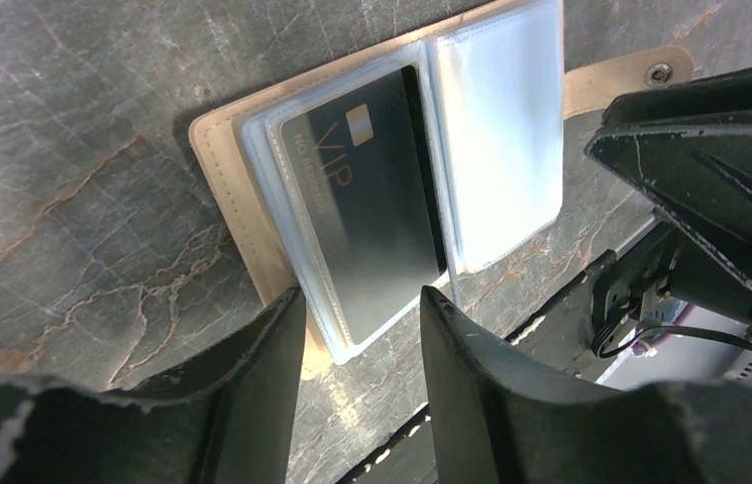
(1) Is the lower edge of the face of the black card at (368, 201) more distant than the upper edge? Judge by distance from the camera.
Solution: Yep
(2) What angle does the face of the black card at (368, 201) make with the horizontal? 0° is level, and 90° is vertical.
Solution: 4 deg
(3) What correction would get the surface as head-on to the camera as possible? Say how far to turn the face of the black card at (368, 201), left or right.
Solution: Turn it 39 deg left
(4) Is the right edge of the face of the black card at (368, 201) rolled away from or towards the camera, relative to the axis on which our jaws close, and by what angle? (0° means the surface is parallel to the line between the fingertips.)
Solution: 38 deg away from the camera
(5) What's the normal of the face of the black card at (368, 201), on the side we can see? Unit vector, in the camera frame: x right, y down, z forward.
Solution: (0.63, 0.29, -0.72)
